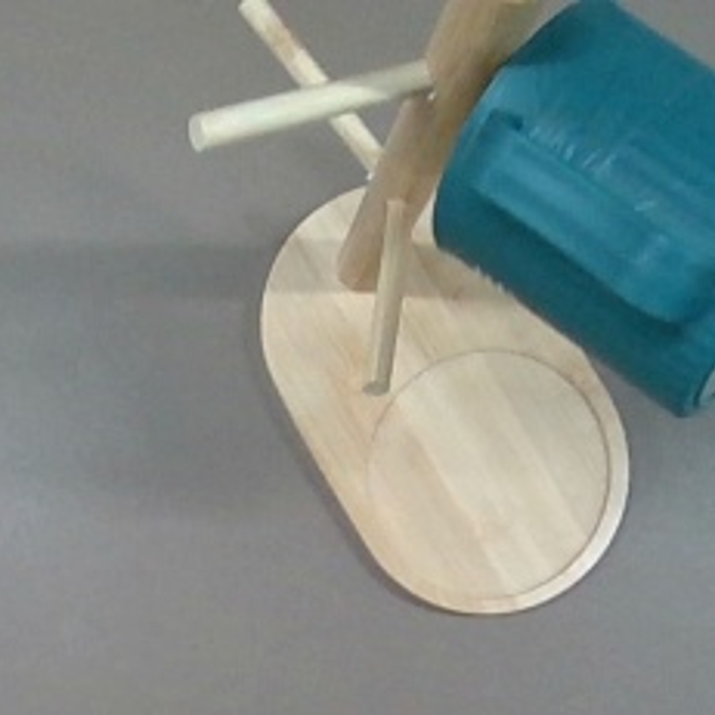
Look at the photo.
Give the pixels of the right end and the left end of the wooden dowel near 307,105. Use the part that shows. 429,74 and 189,134
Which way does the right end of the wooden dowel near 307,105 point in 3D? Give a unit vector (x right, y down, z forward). x=0.82, y=-0.24, z=0.51
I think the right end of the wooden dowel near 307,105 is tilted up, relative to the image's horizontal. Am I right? Yep.
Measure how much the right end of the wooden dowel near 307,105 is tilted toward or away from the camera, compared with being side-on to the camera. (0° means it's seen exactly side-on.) 31° away.
